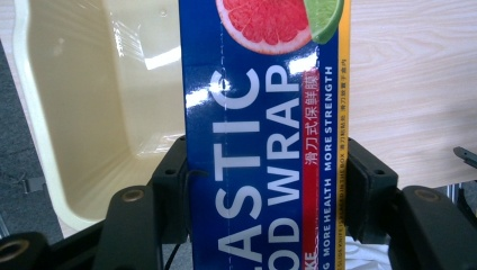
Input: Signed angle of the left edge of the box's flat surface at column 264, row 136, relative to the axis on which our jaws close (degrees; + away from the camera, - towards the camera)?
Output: -2
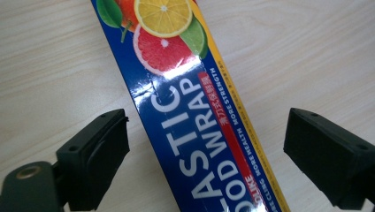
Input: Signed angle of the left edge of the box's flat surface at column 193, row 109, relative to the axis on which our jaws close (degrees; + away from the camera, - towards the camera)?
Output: -6
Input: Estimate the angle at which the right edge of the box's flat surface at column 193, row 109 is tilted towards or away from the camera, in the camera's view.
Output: 8° away from the camera.
